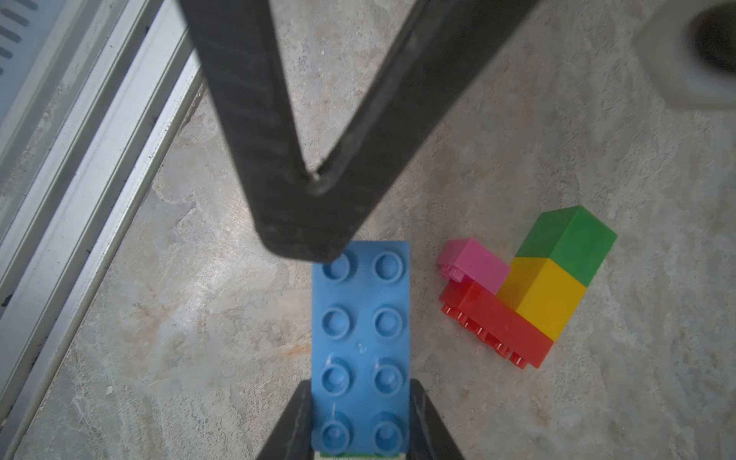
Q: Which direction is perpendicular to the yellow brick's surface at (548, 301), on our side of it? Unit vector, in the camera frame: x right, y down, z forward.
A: (0.10, -0.07, -0.99)
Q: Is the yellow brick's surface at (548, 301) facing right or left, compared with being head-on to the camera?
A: right
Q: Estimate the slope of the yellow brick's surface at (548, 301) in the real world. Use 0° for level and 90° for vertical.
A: 2°
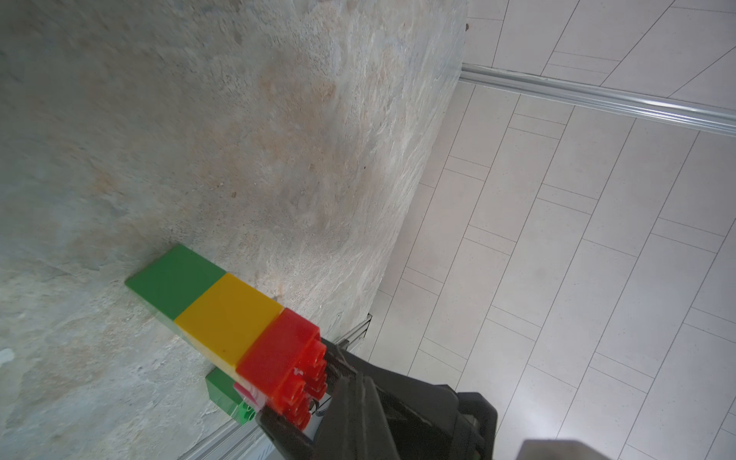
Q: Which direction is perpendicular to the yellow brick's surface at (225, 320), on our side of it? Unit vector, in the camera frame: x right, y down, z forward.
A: (0.12, -0.70, -0.70)
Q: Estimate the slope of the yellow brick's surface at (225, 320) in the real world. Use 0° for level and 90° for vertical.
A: 87°
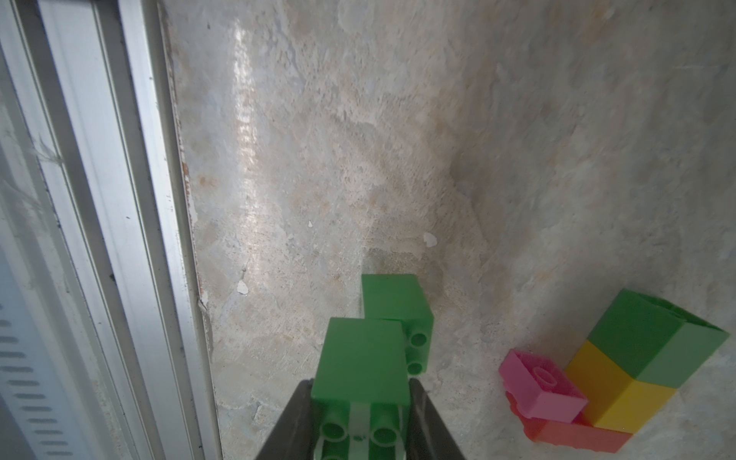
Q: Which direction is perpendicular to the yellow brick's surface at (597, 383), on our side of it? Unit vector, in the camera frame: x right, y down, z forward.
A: (-0.95, -0.23, -0.20)
